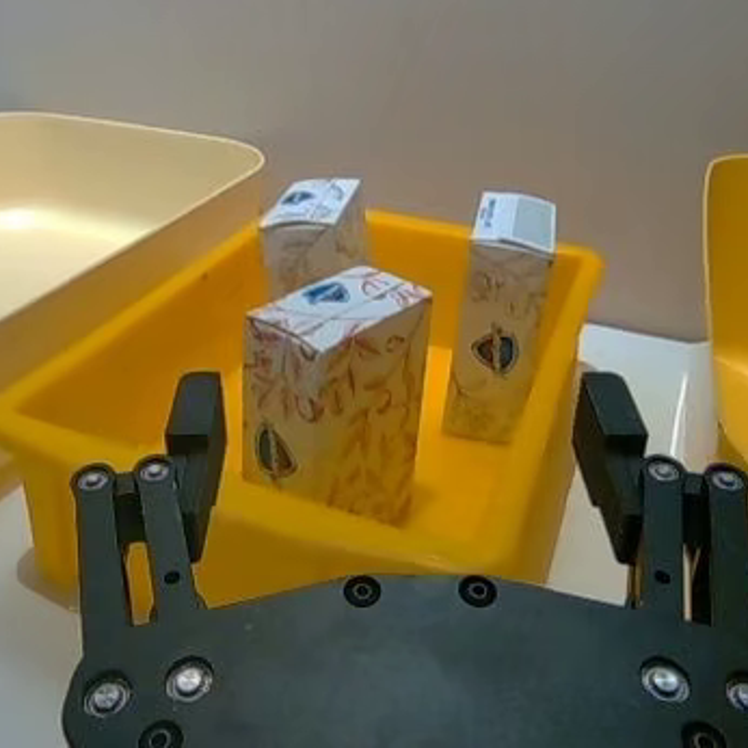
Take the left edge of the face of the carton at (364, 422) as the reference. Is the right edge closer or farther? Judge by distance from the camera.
Farther

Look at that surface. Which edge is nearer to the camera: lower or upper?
The upper edge

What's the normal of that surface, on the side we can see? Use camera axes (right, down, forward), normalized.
[0.76, 0.39, -0.51]

